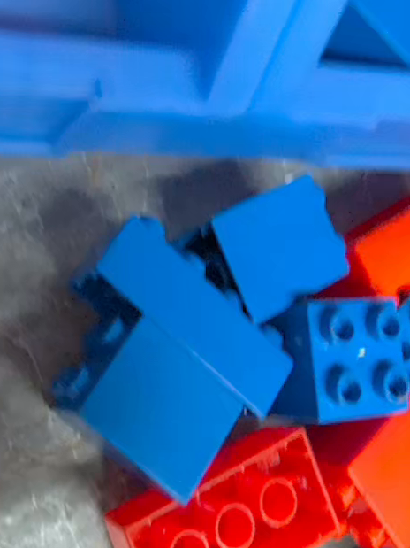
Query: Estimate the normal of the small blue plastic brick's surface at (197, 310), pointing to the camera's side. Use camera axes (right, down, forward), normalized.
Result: [0.46, -0.16, -0.87]
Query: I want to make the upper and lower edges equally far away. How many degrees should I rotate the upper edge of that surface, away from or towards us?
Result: Turn it 7 degrees towards us.
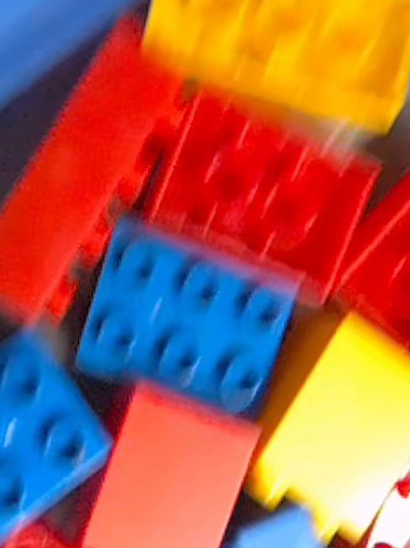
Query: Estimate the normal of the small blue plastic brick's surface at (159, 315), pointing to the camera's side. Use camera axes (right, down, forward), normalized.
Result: [0.23, 0.00, -0.97]
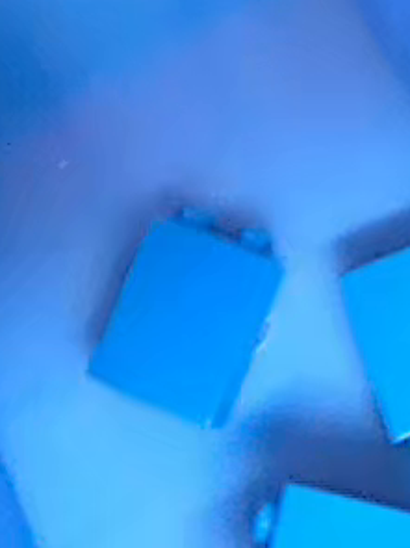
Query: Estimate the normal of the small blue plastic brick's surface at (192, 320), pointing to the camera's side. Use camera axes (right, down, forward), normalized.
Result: [-0.16, -0.20, -0.97]
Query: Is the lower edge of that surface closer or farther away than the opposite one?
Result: Closer.
